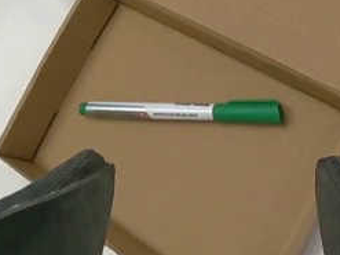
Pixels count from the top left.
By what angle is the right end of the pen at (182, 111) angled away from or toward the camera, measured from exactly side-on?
32° toward
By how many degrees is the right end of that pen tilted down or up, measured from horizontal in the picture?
0°
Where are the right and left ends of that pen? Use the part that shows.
(282, 112) and (79, 111)
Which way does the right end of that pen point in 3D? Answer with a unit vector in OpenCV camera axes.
x=0.85, y=0.02, z=-0.53
